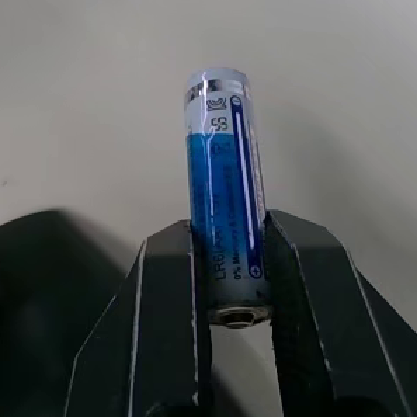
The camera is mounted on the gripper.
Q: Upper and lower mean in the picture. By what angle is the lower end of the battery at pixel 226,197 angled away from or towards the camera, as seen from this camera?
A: towards by 34°
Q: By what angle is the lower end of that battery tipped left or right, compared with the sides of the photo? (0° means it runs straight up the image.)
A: right by 5°
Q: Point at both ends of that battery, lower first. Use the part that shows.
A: 238,326 and 215,68
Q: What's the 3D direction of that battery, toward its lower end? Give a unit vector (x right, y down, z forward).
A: (0.06, 0.85, -0.52)
